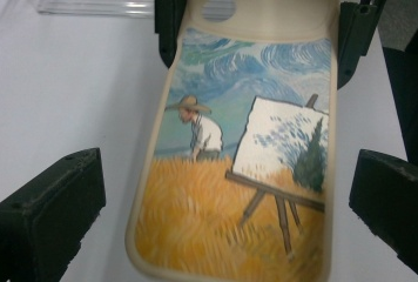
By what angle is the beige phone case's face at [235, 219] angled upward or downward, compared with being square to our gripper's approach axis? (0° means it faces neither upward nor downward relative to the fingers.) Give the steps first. Normal (right, down, forward): (0.00, -0.23, -0.97)
Fingers: (-0.02, -0.30, 0.95)
Result: up by 31 degrees
